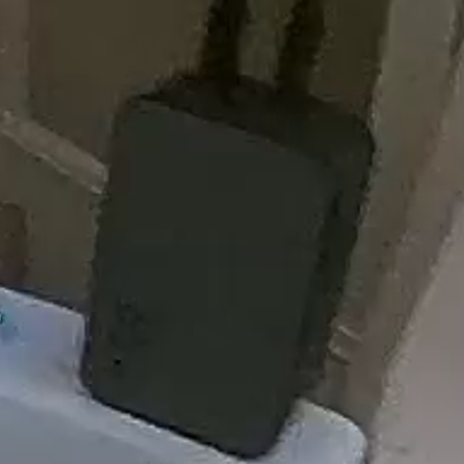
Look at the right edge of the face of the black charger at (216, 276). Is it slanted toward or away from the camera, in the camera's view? Toward the camera.
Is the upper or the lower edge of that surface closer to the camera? The upper edge.
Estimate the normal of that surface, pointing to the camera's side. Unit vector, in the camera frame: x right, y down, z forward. (-0.24, 0.31, -0.92)
